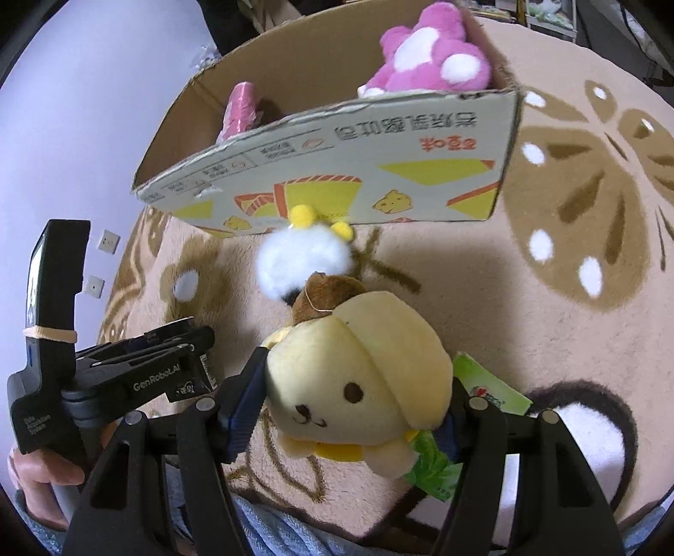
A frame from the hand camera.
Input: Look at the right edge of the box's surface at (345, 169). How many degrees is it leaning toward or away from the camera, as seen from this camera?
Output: 7° toward
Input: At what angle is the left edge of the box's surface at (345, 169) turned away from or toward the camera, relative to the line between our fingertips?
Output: 4° away
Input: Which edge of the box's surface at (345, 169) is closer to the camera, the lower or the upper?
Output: upper
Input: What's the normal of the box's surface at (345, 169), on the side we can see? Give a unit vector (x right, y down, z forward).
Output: x=-0.07, y=0.98, z=-0.19
